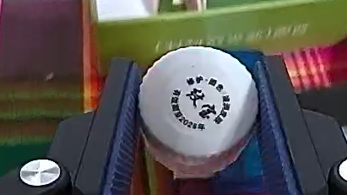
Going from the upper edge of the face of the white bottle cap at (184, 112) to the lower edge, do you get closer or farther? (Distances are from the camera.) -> closer
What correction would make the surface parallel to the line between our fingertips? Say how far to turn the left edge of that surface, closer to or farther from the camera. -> 0 degrees
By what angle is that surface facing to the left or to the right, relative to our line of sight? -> 0 degrees
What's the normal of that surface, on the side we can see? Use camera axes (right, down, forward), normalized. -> (-0.02, -0.26, -0.97)
